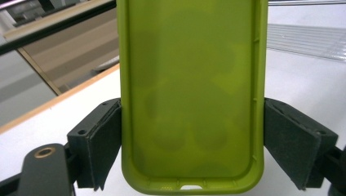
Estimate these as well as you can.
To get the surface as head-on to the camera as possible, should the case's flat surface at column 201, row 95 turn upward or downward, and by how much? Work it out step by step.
Normal (right, down, forward): (-0.05, -0.02, -1.00)
Result: Turn it 2 degrees downward
